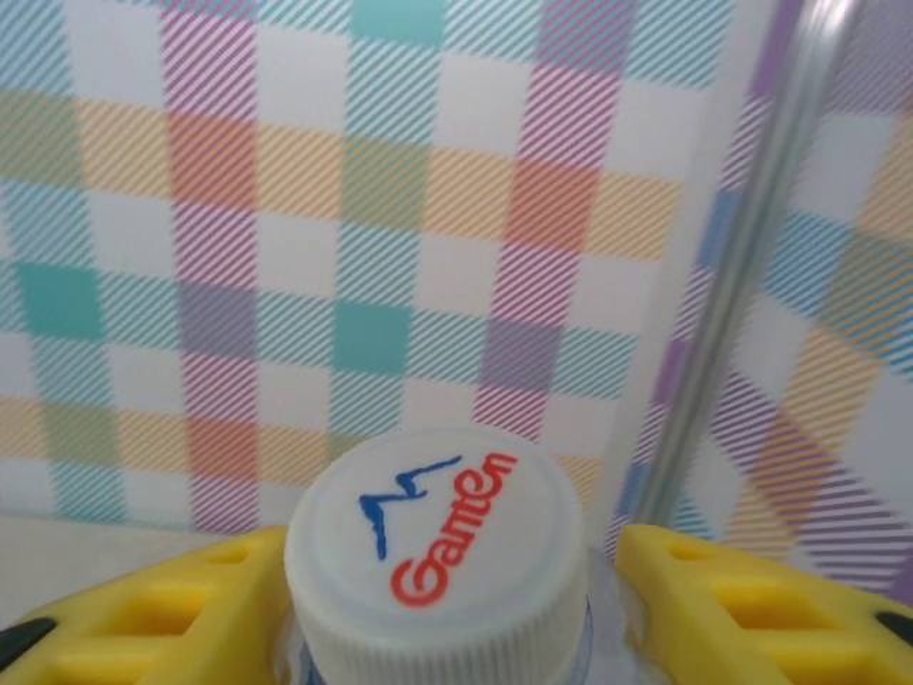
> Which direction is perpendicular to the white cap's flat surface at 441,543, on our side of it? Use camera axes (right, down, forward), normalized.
[-0.04, -0.83, -0.56]
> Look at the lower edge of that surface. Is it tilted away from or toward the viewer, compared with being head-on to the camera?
toward
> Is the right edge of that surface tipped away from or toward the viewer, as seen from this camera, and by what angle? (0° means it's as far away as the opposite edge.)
4 degrees toward
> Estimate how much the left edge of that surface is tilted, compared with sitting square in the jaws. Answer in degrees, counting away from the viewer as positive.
1
